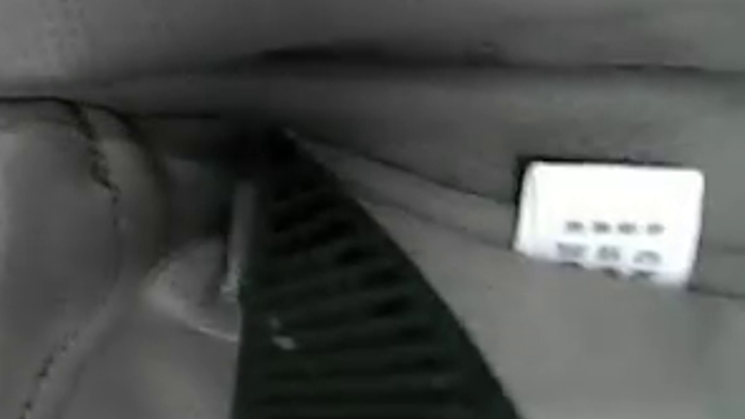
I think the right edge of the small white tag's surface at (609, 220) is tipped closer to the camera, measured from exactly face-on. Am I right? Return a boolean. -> False
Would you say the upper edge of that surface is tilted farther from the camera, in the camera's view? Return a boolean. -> False
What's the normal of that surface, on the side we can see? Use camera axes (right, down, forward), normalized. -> (0.23, 0.58, -0.78)
